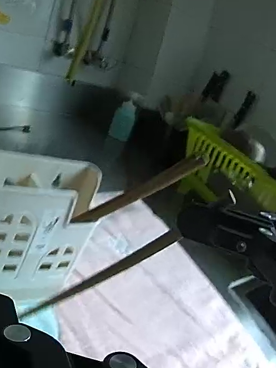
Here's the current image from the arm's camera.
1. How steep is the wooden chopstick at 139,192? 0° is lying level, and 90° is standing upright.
54°
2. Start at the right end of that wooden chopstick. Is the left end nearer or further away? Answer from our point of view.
further away
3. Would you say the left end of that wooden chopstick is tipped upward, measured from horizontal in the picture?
nope
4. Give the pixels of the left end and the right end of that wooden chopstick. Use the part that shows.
72,224 and 203,158
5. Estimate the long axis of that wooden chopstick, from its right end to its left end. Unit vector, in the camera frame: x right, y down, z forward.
[-0.87, 0.42, 0.27]
